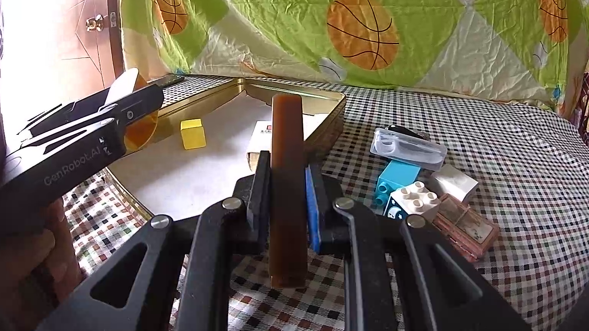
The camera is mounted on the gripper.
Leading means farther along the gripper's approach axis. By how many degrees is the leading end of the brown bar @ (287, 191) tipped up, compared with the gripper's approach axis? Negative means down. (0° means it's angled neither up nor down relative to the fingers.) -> 41
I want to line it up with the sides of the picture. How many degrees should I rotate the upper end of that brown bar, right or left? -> 0°
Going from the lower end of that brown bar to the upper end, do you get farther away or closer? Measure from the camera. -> farther away
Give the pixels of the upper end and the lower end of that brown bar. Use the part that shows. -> (286, 94) and (287, 287)
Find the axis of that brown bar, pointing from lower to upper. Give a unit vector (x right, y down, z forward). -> x=-0.02, y=-0.96, z=0.29
